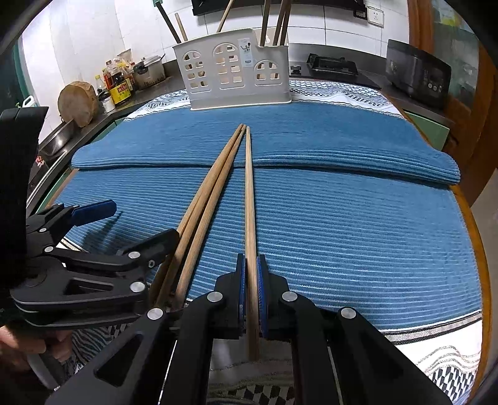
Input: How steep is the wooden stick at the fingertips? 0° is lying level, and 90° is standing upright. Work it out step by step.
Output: Ends: upper [247, 126]; lower [253, 360]
Axis, lower to upper (right, down, forward): x=-0.02, y=-0.76, z=0.65
Up: x=-0.13, y=-0.63, z=-0.77
Result: 1 degree
